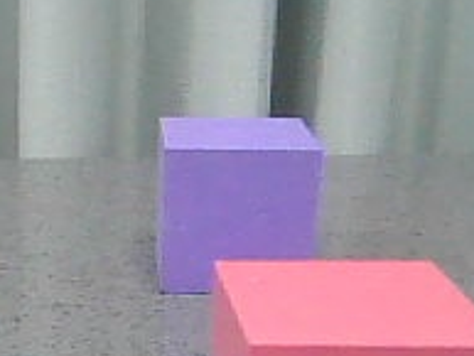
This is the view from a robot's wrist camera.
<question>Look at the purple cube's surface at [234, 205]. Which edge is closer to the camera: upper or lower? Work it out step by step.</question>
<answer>Normal (right, down, forward): x=0.11, y=0.28, z=-0.96
Result: The upper edge</answer>
